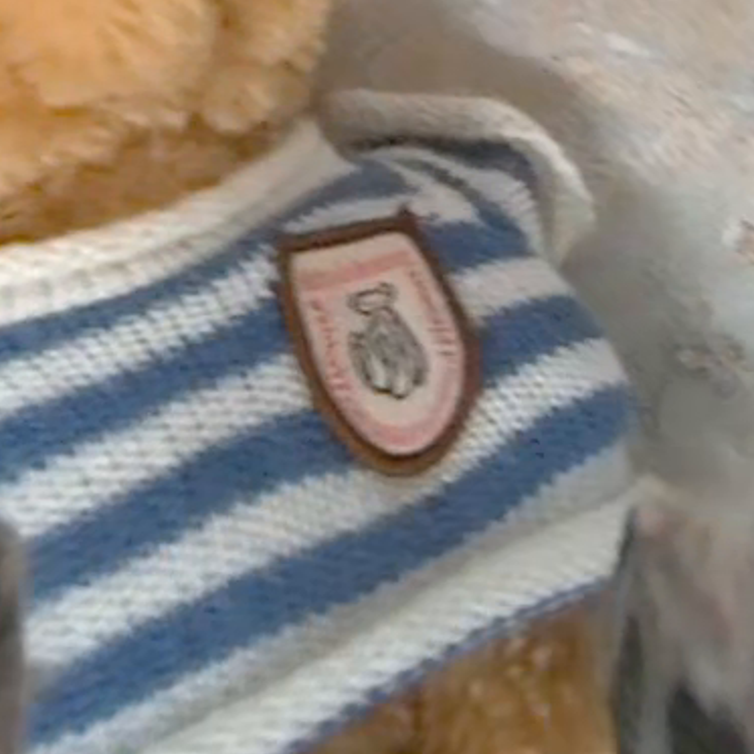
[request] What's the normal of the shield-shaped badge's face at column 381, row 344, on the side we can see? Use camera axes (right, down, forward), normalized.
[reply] x=0.42, y=-0.33, z=-0.85
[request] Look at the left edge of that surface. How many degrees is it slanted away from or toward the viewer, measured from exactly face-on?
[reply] toward the viewer by 27 degrees
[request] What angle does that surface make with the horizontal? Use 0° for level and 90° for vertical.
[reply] 45 degrees
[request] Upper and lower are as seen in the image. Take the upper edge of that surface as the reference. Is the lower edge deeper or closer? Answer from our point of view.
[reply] closer
